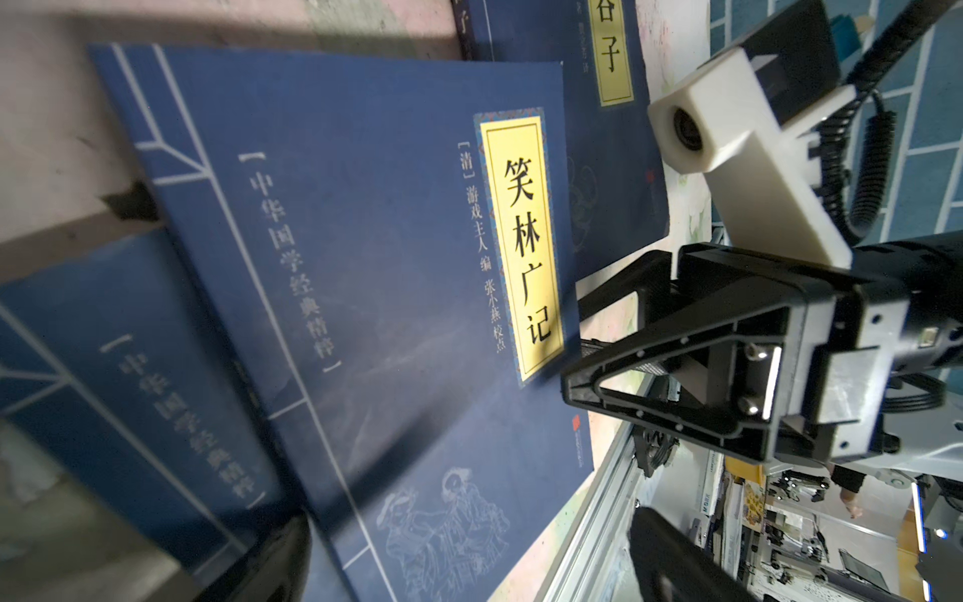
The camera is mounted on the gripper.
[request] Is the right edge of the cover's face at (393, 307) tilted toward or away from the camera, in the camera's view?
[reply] away
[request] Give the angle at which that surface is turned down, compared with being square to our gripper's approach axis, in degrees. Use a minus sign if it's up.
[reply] -15
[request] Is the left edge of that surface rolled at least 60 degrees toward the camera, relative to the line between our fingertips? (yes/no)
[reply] no
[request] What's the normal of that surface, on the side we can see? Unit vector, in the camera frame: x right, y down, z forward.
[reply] x=0.67, y=0.11, z=-0.74
